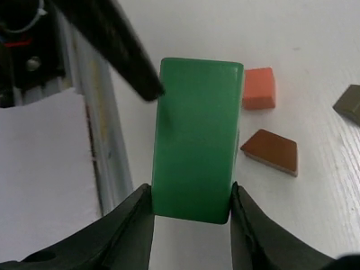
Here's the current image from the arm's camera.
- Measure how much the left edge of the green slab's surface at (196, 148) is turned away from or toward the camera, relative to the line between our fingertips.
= away by 5 degrees
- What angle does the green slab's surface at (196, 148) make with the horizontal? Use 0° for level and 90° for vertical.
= 21 degrees
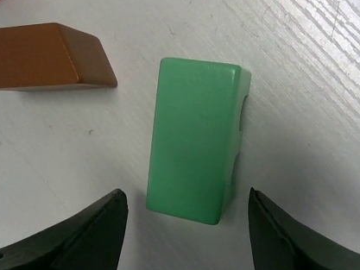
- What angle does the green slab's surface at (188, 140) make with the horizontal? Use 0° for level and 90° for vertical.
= 2 degrees
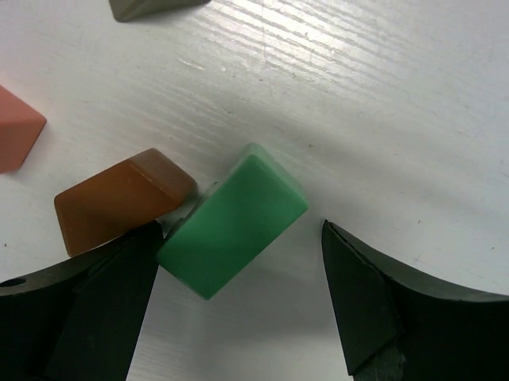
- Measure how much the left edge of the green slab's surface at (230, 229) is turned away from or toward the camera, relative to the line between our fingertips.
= 0 degrees
